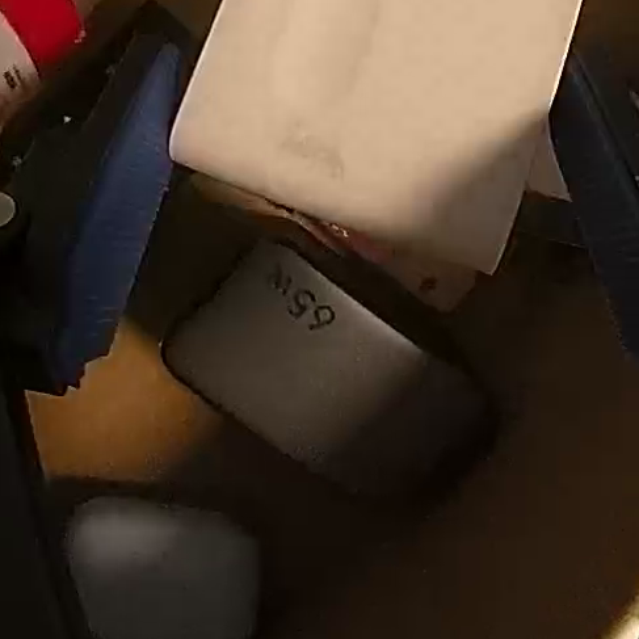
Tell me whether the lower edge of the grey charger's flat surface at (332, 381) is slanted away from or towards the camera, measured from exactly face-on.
Away
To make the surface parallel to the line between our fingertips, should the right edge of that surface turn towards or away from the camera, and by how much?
Turn it towards the camera by 5 degrees
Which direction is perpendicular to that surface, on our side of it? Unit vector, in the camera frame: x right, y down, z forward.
x=0.04, y=0.22, z=-0.97
